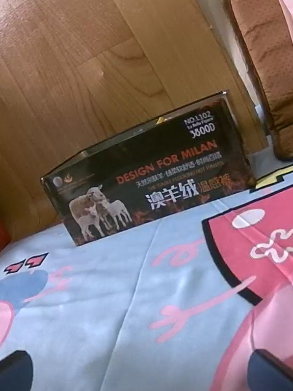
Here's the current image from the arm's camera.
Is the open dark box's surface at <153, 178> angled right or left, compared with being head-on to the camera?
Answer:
Left
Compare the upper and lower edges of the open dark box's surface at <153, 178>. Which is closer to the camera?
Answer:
Upper
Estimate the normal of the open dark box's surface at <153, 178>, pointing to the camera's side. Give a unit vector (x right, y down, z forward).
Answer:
x=-0.24, y=0.34, z=-0.91
